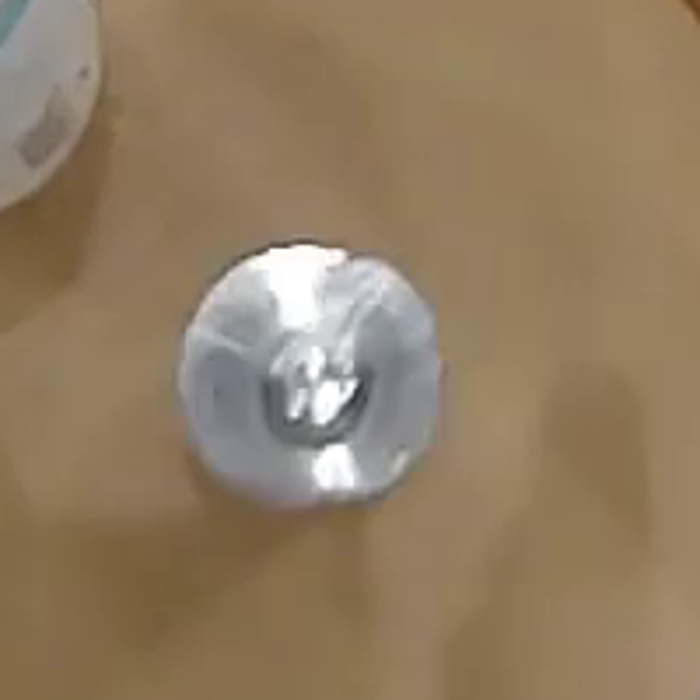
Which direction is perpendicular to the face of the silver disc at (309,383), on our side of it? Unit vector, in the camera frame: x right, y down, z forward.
x=0.07, y=-0.09, z=-0.99
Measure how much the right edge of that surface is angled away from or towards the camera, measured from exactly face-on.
away by 2°
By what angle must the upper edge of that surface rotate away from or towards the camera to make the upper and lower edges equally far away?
turn it towards the camera by 4°
